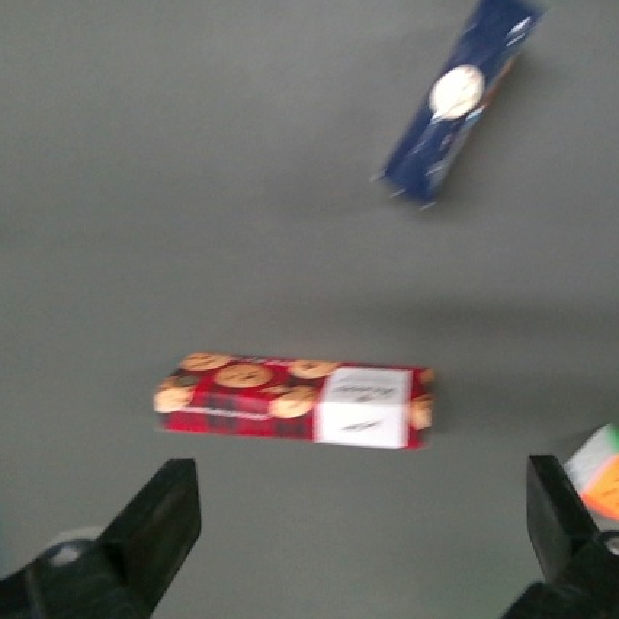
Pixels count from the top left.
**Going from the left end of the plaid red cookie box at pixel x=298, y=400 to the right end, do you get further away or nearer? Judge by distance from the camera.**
nearer

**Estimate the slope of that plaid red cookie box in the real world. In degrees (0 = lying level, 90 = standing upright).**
1°

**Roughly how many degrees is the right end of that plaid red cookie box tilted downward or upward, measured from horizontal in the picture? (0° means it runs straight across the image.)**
down by 5°

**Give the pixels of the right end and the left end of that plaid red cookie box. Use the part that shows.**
x=431, y=412 and x=156, y=388

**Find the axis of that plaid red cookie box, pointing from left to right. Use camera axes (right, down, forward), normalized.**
x=0.98, y=0.08, z=-0.18

